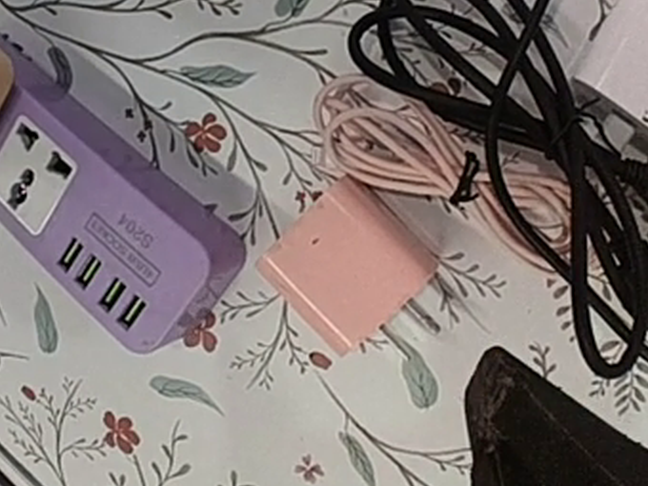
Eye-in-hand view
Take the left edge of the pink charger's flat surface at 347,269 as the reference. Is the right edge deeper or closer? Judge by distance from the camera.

closer

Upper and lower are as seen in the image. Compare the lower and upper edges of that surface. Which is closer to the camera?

upper

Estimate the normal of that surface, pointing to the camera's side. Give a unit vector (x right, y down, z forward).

x=-0.24, y=0.17, z=-0.96

